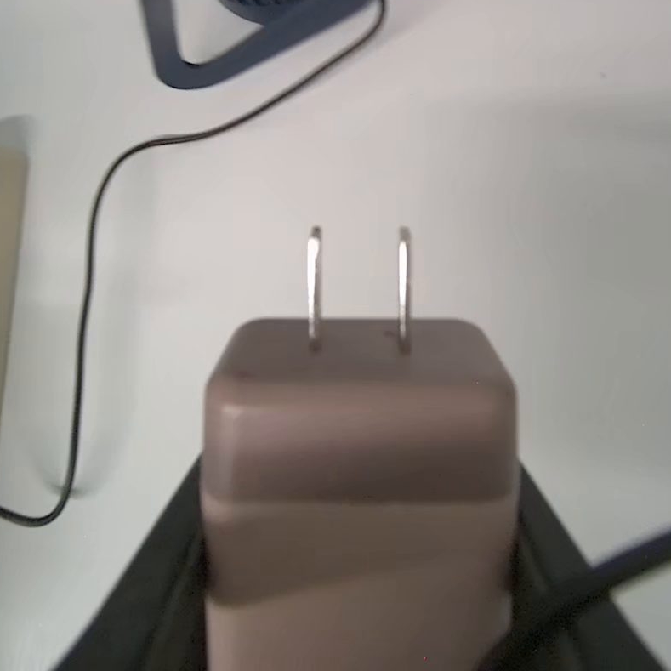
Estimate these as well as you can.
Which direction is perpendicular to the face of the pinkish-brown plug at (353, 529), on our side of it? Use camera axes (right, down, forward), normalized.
x=-0.04, y=0.38, z=-0.93

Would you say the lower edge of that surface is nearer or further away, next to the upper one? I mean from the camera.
Further away

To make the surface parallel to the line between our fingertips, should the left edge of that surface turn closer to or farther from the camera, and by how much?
0°

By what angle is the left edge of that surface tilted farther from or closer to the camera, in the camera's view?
0°

